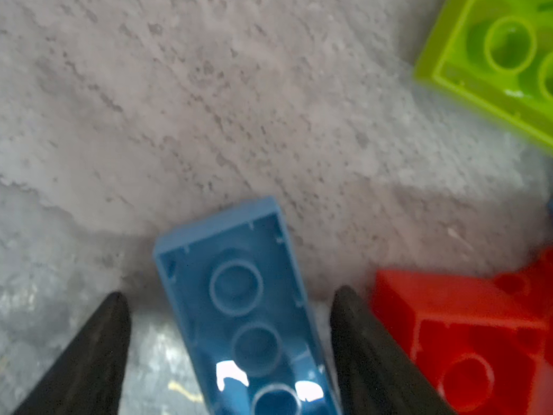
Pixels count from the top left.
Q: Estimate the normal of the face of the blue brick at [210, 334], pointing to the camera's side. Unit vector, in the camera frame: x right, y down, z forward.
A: x=0.15, y=0.33, z=-0.93
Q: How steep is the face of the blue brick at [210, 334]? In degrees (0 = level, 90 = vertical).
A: 2 degrees.
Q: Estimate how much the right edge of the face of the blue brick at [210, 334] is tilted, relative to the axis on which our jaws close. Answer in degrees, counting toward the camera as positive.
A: -1
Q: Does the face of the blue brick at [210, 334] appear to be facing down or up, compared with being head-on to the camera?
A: Down.
